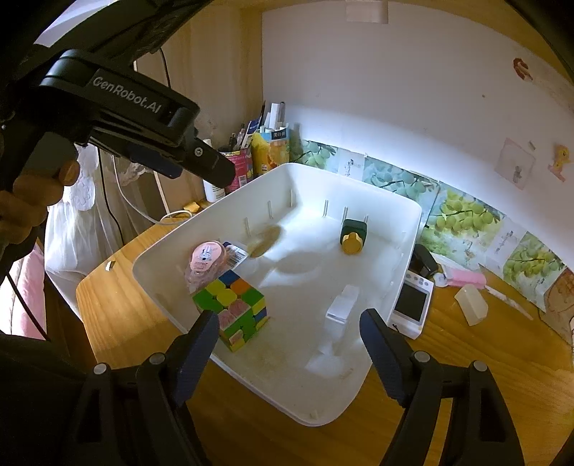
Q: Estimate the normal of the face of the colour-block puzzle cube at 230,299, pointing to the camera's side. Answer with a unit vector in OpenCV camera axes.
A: [0.02, -0.79, -0.62]
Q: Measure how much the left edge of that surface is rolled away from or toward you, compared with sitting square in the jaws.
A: Toward by 1 degree.
